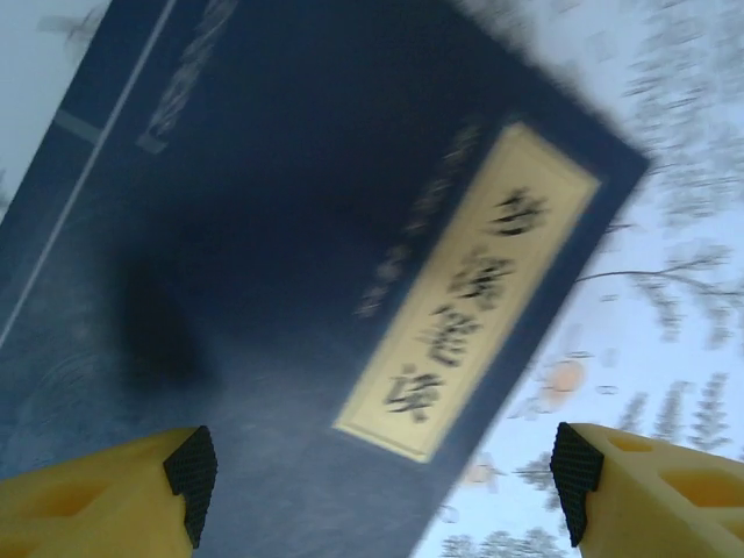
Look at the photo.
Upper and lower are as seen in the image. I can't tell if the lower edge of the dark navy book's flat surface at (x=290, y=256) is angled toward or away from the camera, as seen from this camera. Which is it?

Away from the camera.

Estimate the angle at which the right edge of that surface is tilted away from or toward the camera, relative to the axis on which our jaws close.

Away from the camera by 14 degrees.

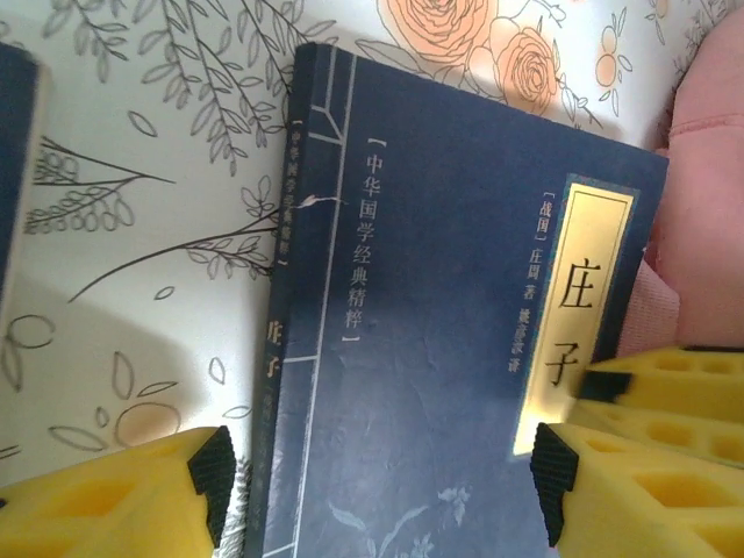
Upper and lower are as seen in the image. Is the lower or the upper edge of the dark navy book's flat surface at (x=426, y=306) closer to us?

The upper edge.

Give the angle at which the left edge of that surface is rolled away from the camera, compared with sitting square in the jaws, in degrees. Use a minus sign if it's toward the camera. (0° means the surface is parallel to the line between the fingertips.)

-32

